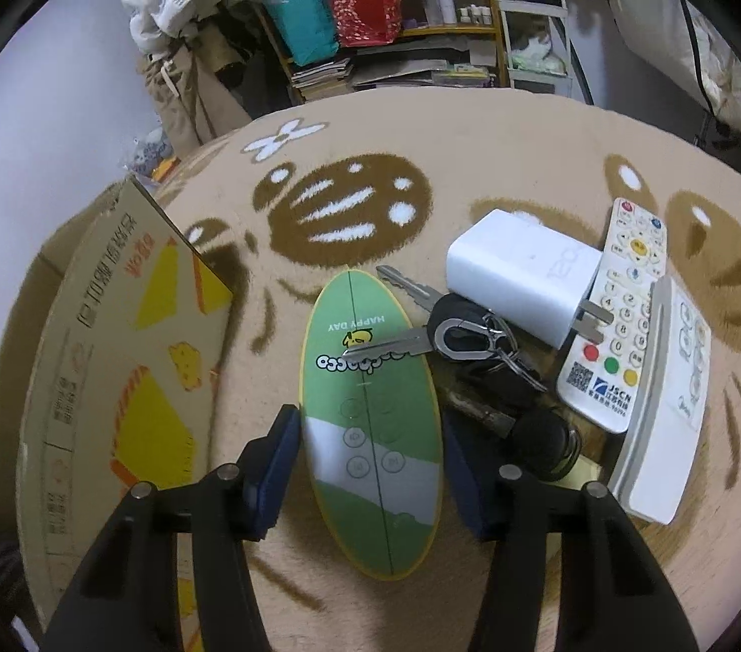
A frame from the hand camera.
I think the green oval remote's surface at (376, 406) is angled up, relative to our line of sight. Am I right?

yes

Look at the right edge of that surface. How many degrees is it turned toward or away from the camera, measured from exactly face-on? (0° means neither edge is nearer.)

6 degrees toward the camera

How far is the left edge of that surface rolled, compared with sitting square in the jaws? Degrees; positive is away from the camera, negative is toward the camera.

7

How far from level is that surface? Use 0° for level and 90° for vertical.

9 degrees

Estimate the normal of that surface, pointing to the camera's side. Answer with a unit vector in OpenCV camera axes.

(-0.11, -0.54, -0.84)

